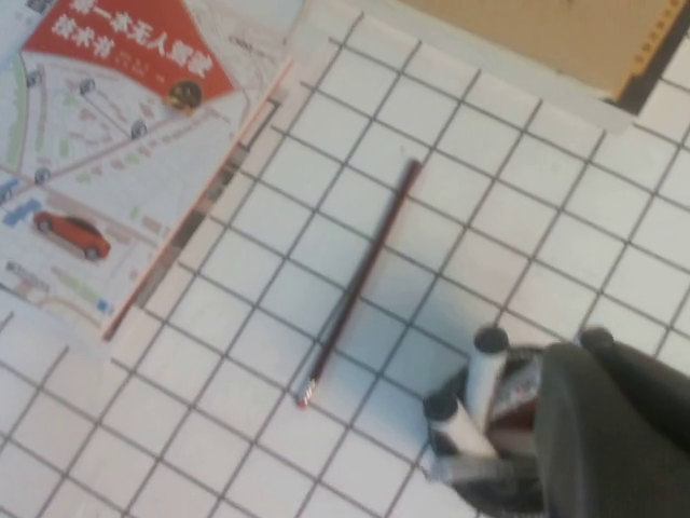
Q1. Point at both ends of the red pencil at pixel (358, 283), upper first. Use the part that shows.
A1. (417, 160) and (300, 406)

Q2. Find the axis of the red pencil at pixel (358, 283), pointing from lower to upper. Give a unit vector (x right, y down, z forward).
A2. (0.43, -0.89, 0.18)

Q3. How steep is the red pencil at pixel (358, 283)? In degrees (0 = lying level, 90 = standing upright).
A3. 1 deg

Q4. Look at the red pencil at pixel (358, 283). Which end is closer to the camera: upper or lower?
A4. lower

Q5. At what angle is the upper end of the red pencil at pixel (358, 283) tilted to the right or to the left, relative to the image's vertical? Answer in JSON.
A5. {"direction": "right", "degrees": 25}

